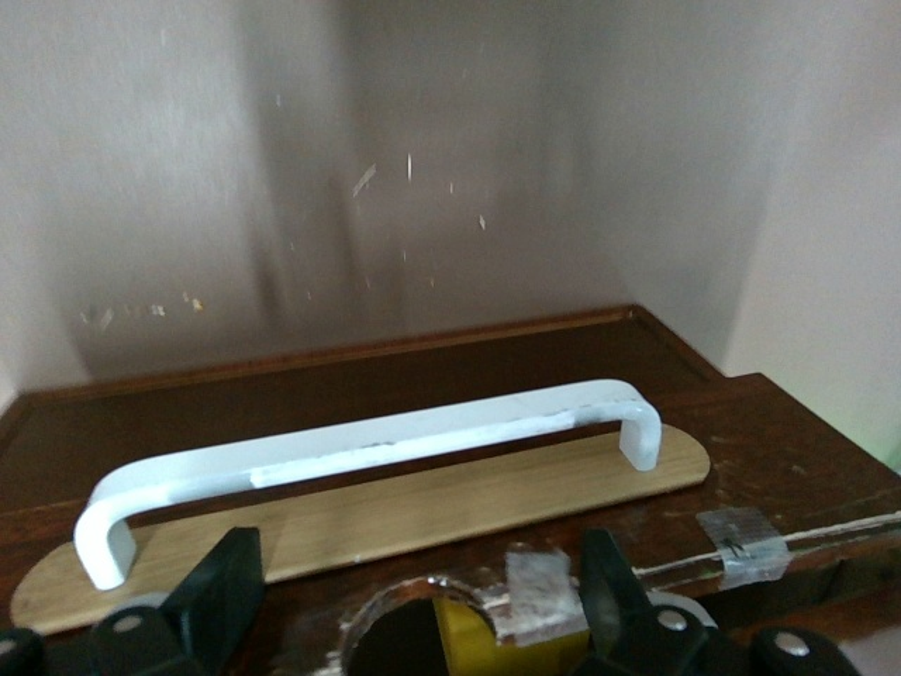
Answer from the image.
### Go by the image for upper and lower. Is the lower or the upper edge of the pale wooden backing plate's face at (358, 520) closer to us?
lower

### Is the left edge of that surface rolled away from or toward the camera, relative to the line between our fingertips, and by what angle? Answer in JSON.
{"direction": "none", "degrees": 0}

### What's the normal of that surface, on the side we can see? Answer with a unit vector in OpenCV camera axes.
[-0.02, -0.84, -0.53]

